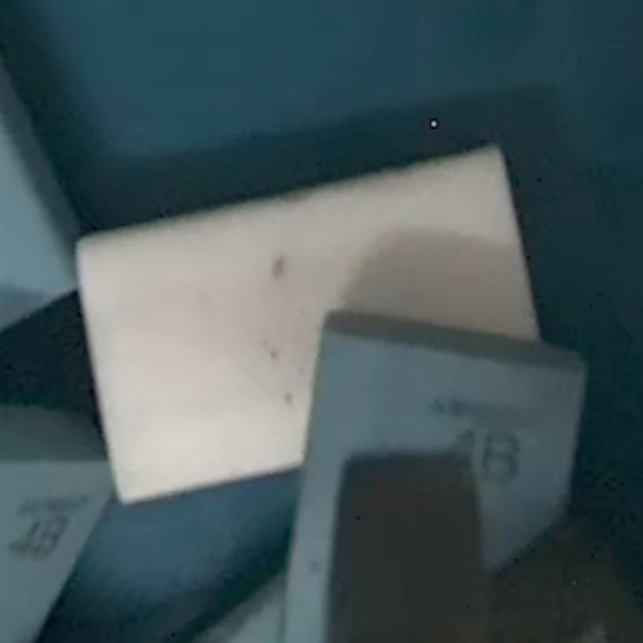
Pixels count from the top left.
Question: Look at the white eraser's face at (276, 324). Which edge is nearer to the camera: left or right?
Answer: Right.

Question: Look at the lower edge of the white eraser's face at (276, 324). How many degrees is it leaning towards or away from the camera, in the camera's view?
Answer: Away by 10 degrees.

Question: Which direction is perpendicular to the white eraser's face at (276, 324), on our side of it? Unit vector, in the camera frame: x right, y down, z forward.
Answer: x=-0.16, y=0.17, z=-0.97

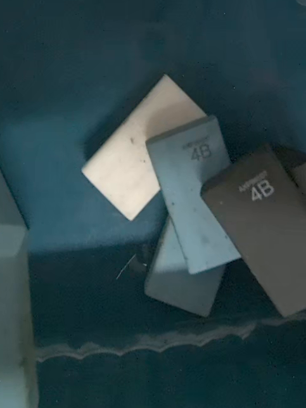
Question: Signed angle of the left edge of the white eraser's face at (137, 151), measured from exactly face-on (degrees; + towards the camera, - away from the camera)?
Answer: -3

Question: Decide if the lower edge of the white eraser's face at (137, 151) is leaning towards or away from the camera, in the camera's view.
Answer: Away.

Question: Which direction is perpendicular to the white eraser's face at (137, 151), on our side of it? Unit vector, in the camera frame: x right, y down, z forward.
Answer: x=-0.02, y=0.32, z=-0.95

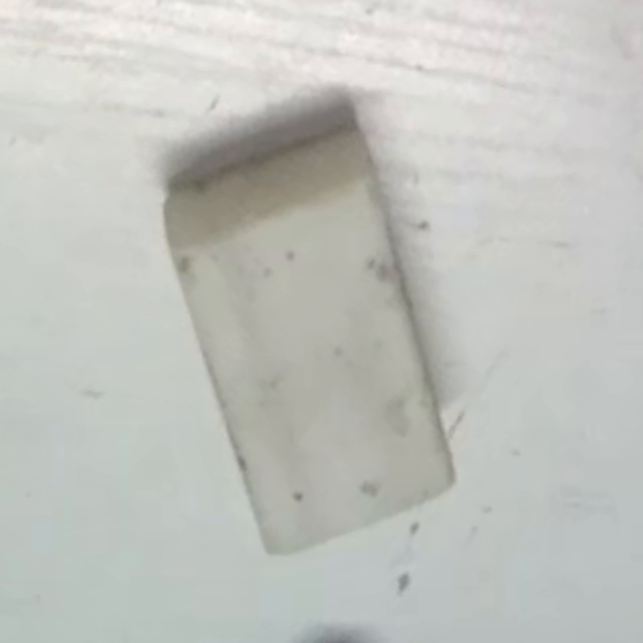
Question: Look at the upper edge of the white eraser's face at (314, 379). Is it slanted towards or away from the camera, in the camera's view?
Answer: Towards.

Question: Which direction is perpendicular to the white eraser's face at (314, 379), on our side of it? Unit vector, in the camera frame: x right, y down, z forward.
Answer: x=0.16, y=0.64, z=-0.75

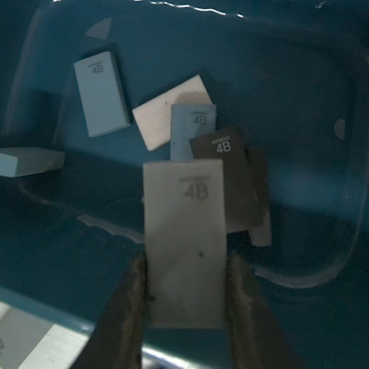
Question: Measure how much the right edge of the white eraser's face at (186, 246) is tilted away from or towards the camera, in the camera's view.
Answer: Towards by 1 degree.

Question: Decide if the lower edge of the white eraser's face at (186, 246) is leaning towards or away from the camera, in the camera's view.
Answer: Away.

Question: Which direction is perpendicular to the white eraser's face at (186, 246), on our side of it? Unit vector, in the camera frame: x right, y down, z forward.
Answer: x=-0.02, y=0.11, z=-0.99

